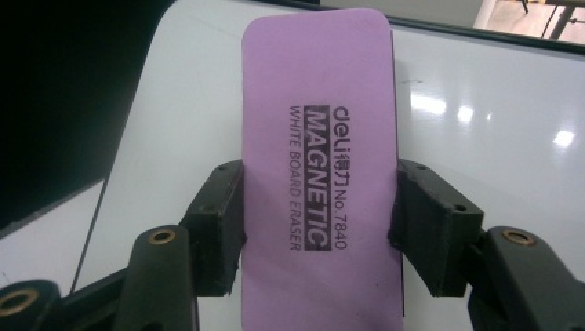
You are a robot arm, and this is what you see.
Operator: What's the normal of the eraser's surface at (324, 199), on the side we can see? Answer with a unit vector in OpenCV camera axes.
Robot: x=-0.11, y=-0.04, z=-0.99
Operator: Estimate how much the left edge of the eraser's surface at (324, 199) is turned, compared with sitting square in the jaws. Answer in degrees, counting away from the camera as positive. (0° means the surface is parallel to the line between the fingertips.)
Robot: 7
